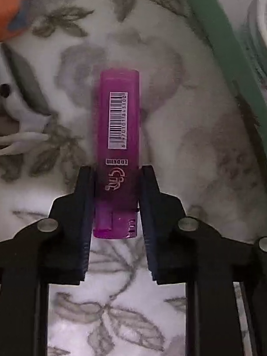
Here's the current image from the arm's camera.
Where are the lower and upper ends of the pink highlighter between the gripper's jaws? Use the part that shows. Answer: (115, 239) and (120, 68)
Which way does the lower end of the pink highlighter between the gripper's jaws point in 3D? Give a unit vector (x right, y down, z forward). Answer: x=-0.03, y=1.00, z=0.09
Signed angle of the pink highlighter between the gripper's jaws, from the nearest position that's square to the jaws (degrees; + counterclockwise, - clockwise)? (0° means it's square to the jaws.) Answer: -2
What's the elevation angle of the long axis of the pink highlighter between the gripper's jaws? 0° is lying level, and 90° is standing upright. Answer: 2 degrees
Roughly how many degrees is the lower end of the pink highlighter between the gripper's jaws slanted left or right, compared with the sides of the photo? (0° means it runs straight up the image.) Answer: Left by 2 degrees
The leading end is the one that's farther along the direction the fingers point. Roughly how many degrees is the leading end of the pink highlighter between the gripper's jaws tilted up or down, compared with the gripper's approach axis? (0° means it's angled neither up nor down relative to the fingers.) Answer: Up by 65 degrees
